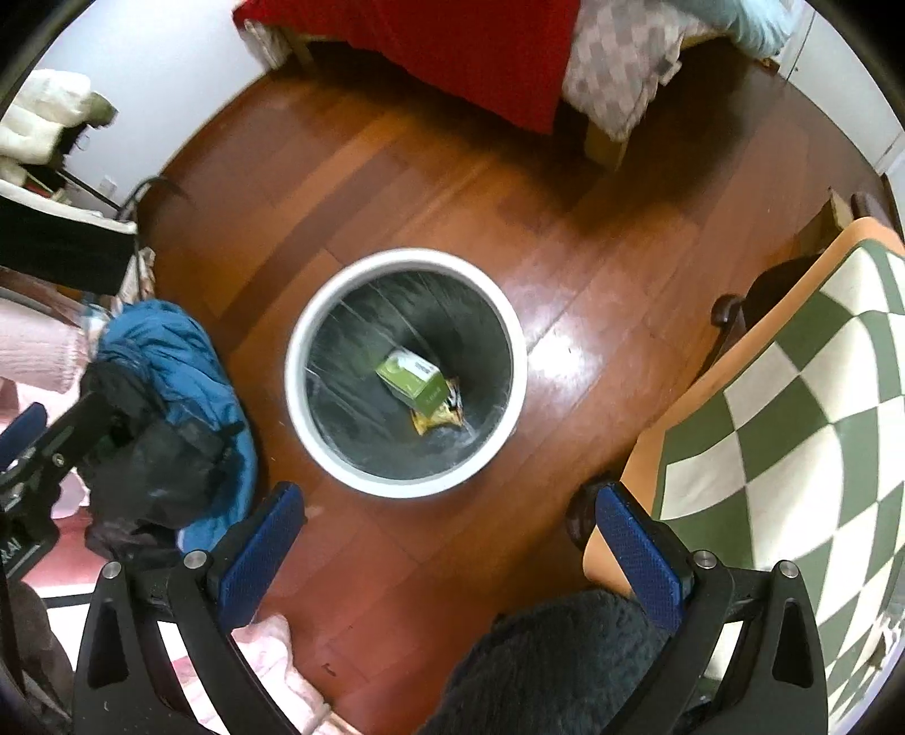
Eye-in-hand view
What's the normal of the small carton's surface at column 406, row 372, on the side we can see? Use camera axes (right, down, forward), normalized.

(-0.29, -0.49, -0.82)

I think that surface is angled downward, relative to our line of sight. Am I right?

no

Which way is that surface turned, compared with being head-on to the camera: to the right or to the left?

left

